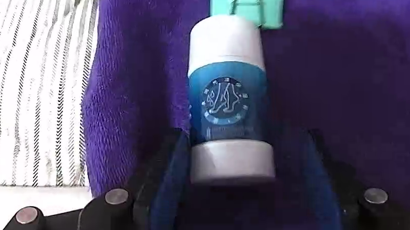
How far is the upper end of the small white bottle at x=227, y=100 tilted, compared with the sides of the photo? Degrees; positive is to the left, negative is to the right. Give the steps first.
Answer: Ends: upper x=224, y=15; lower x=231, y=184
Result: 2
